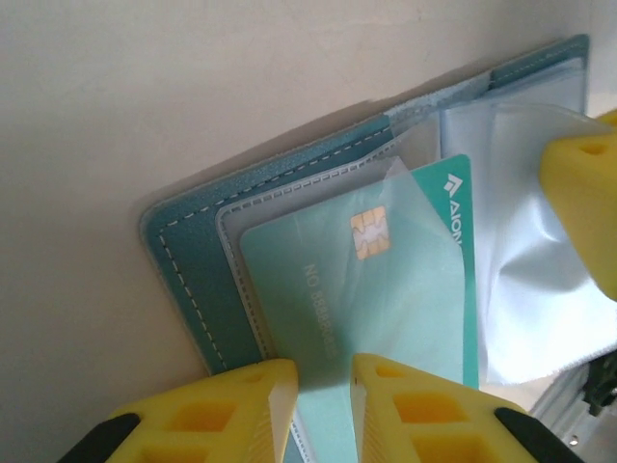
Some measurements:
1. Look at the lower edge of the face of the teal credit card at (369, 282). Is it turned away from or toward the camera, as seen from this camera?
away from the camera
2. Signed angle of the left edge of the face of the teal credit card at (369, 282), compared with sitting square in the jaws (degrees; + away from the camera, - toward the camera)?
-19
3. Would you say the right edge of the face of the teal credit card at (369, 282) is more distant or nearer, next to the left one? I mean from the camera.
more distant
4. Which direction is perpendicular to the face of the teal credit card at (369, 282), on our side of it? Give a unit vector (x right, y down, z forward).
(0.31, 0.29, -0.90)
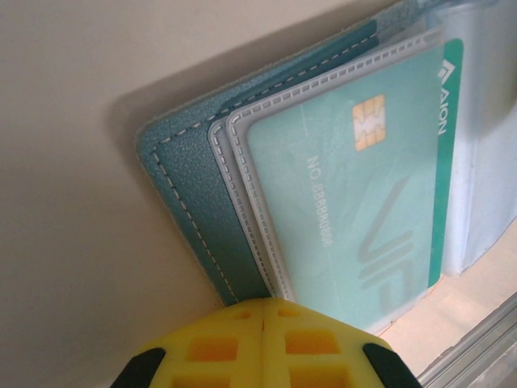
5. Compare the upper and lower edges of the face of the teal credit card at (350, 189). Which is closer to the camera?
the upper edge
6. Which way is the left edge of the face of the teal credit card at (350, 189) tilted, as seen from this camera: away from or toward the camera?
toward the camera
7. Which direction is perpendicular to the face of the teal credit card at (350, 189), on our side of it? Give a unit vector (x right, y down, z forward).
(0.42, 0.40, -0.82)
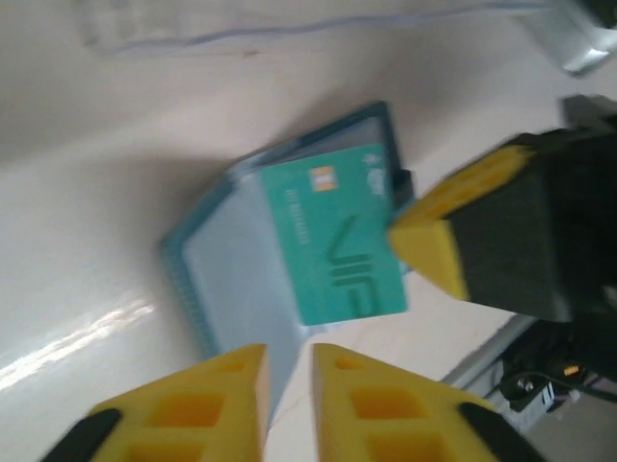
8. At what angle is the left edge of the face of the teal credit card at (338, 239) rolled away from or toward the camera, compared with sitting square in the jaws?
5 degrees away from the camera
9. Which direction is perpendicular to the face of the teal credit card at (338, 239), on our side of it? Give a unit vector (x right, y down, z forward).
(-0.04, 0.37, -0.93)
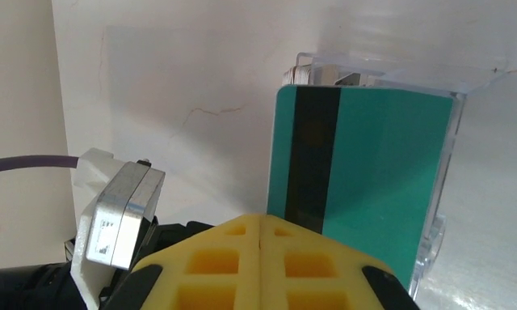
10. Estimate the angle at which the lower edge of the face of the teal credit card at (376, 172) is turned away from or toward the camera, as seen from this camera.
20 degrees away from the camera
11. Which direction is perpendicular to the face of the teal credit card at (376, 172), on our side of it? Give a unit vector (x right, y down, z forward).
(0.00, 0.28, -0.96)
